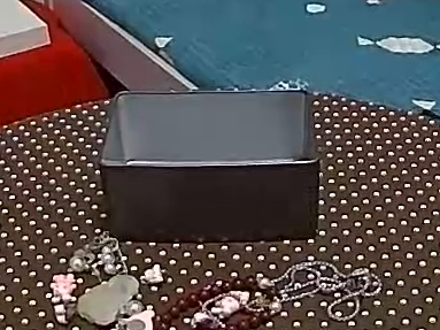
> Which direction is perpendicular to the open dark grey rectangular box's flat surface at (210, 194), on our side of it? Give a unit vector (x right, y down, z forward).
(-0.02, 0.59, -0.81)
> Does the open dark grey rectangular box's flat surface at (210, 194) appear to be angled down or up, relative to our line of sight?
down
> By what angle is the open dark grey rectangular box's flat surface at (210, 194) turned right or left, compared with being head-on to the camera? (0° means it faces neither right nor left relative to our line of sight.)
2° left
